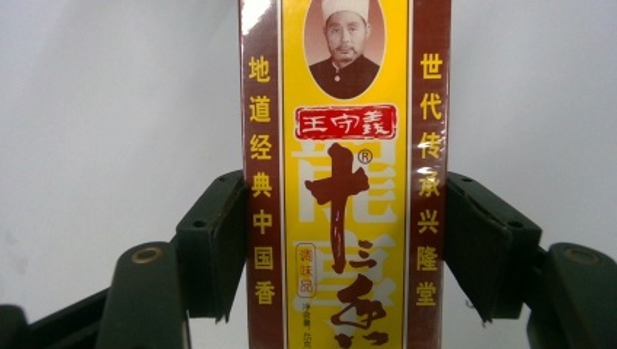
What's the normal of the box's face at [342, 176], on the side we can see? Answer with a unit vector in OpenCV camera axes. x=-0.05, y=0.09, z=-0.99
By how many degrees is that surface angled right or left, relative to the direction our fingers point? 3 degrees left.
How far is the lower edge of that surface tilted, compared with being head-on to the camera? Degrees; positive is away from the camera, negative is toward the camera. 5
